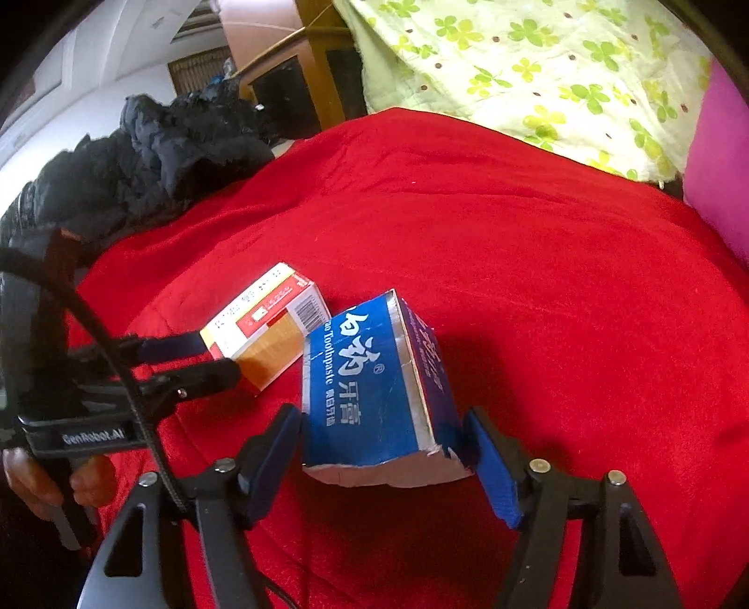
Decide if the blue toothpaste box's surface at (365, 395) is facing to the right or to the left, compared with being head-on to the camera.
left
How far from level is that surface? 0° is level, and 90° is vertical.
10 deg
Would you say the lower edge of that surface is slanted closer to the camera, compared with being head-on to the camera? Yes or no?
yes
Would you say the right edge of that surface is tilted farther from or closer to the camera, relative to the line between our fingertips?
closer
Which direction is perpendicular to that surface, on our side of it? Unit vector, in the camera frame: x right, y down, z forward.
(-0.41, -0.65, -0.64)
